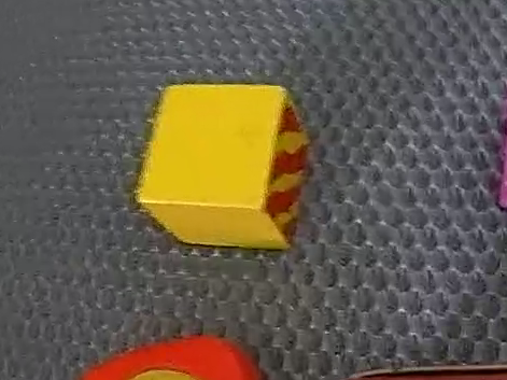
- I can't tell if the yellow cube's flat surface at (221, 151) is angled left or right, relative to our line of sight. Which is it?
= left
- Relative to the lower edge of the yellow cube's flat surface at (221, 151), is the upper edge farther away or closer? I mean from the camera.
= farther away
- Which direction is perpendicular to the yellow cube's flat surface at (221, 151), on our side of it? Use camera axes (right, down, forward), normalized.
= x=-0.26, y=-0.38, z=-0.89
